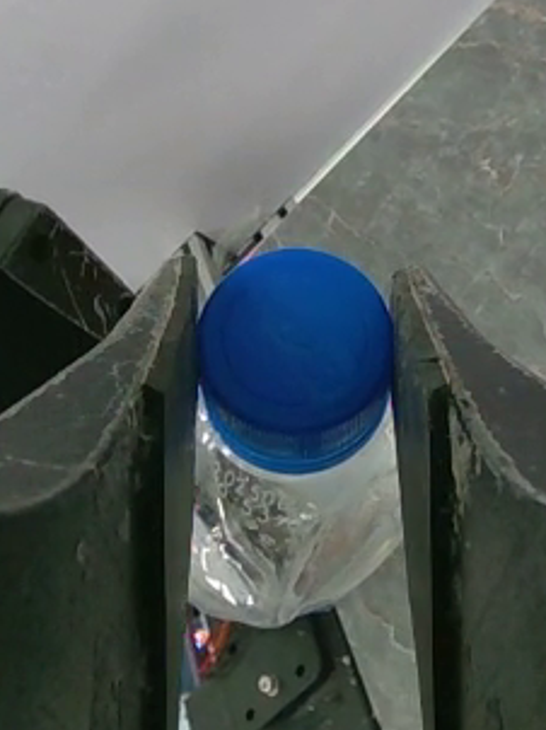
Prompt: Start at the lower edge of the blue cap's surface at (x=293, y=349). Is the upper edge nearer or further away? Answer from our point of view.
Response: Further away

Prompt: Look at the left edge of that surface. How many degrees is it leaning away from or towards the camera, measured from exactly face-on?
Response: 0°

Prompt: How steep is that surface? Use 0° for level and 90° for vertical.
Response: 45°

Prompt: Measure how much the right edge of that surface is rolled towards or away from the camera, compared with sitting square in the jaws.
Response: 1° away

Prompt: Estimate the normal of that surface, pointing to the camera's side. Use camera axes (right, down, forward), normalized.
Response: (-0.01, -0.30, -0.95)

